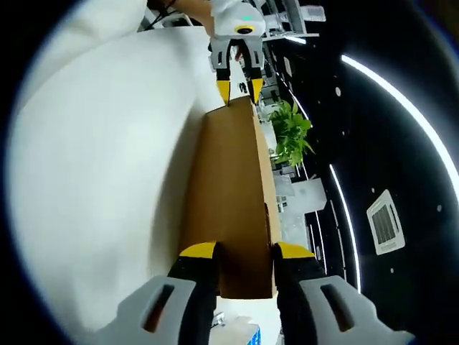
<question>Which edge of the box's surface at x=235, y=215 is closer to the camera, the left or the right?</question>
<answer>The right edge.</answer>
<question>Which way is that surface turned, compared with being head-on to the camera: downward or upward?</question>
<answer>Upward.</answer>
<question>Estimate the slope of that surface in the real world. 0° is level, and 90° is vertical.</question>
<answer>87°.</answer>
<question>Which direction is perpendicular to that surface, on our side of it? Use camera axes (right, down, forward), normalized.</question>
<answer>(-0.43, -0.57, -0.70)</answer>
